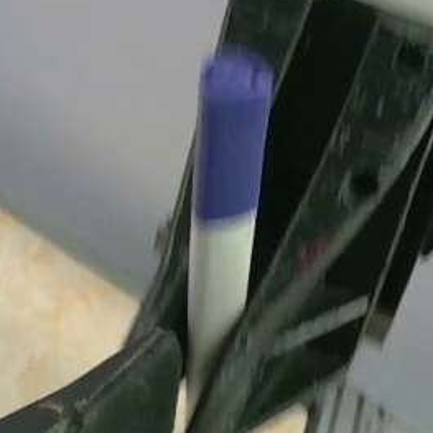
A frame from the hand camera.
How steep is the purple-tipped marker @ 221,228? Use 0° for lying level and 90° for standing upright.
65°.
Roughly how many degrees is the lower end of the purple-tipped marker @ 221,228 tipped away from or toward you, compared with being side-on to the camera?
41° away from me.
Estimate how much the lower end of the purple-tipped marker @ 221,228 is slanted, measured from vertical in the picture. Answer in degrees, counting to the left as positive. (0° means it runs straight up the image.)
7
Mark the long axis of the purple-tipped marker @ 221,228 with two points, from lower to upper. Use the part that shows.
198,406 and 244,49
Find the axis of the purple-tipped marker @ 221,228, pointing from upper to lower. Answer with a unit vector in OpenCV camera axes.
[-0.10, 0.79, 0.61]
